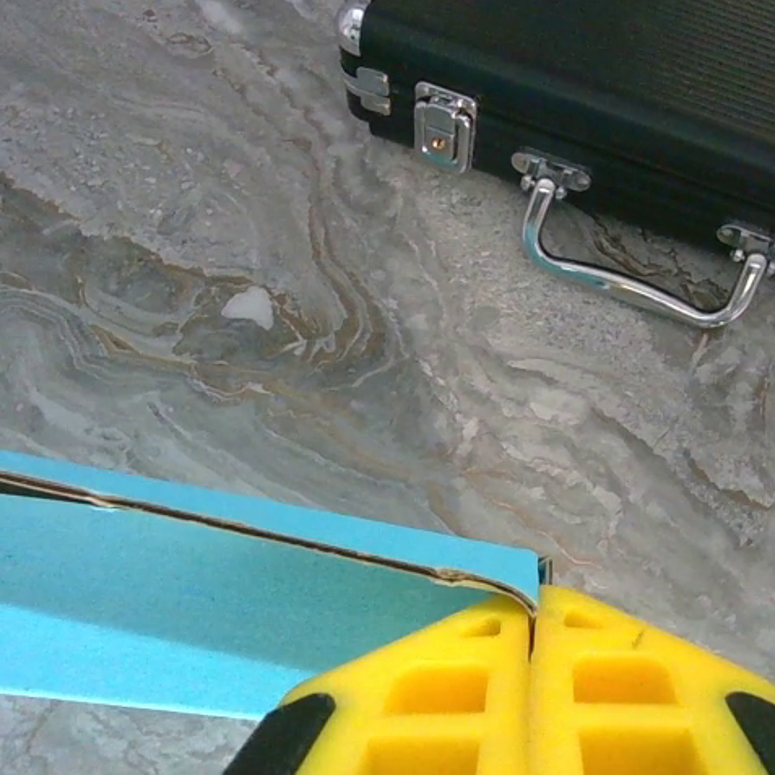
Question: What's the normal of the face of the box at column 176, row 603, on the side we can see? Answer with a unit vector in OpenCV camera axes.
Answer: (-0.19, 0.43, -0.88)

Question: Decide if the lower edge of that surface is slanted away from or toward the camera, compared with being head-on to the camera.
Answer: away

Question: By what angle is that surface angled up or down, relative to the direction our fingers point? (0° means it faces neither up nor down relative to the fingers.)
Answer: 0 degrees

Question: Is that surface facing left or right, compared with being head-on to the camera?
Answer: left

